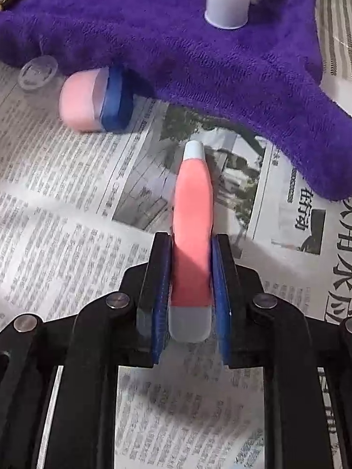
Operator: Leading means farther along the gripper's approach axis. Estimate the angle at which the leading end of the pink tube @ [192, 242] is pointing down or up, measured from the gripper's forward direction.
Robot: Up by 49 deg.
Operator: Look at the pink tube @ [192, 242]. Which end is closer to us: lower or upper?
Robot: The lower end.
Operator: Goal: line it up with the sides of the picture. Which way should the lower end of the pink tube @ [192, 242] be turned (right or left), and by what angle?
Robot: Turn it right by 2 deg.
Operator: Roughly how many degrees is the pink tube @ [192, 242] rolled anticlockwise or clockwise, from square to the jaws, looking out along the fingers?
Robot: Clockwise by 2 deg.
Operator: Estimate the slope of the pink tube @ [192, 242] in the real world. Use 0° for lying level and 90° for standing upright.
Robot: 0 deg.
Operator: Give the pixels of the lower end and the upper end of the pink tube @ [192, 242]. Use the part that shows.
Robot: [189, 342] and [195, 140]
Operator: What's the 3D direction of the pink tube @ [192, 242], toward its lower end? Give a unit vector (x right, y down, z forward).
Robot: (-0.05, 0.97, -0.23)
